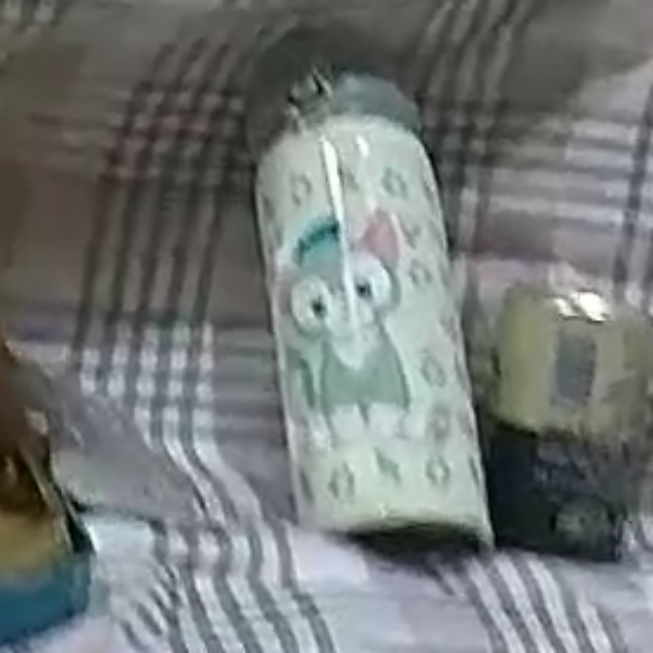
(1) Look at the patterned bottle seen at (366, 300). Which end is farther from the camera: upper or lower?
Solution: Upper
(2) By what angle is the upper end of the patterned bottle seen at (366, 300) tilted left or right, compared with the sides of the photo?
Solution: 7° left
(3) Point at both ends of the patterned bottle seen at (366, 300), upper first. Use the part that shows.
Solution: (328, 42) and (396, 561)
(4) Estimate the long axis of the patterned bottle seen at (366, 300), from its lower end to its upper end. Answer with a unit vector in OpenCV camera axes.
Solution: x=-0.09, y=-0.90, z=0.43
